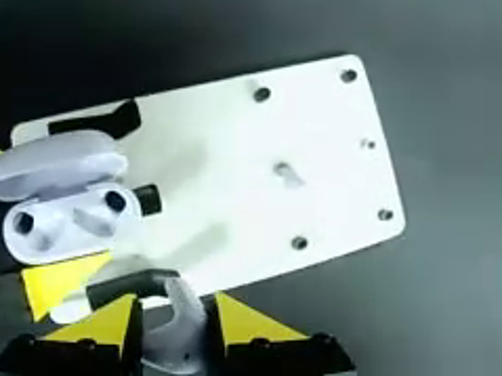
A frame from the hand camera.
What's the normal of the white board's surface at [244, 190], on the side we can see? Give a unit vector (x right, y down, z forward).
x=0.22, y=-0.05, z=-0.97
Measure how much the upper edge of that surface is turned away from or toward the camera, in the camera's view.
Away from the camera by 2 deg.
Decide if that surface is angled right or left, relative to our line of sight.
Right.
